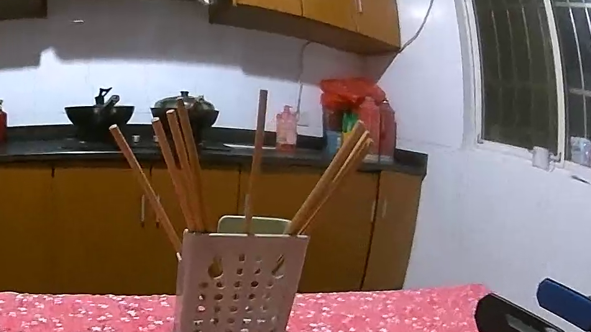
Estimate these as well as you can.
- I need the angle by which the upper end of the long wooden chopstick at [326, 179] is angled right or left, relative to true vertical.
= right by 27 degrees
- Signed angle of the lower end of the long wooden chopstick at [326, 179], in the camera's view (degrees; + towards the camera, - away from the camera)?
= -7
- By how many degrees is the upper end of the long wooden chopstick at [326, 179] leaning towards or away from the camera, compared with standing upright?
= towards by 2 degrees
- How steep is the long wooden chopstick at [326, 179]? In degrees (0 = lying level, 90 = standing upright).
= 63 degrees
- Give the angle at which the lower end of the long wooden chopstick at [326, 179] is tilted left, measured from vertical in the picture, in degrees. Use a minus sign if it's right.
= 33
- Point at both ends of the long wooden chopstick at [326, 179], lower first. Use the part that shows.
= [288, 235] and [362, 122]
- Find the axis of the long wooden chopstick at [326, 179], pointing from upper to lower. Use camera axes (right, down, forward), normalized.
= x=-0.55, y=0.82, z=0.14
